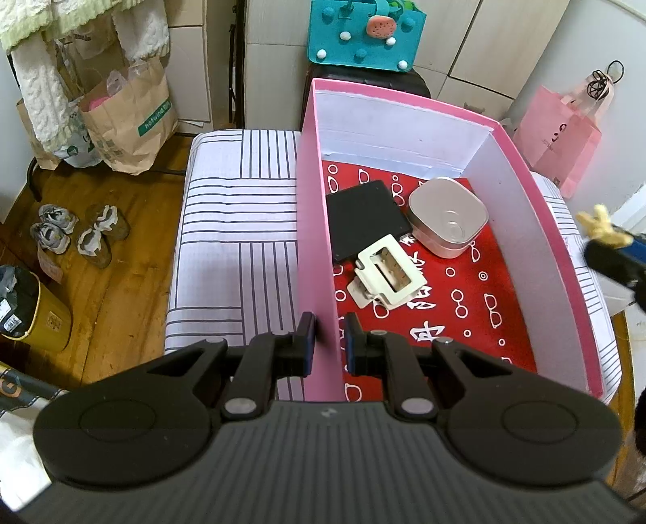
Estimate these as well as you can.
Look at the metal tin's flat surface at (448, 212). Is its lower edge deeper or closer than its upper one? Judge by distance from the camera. closer
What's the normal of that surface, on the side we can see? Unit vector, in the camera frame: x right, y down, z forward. (-0.05, -0.47, -0.88)
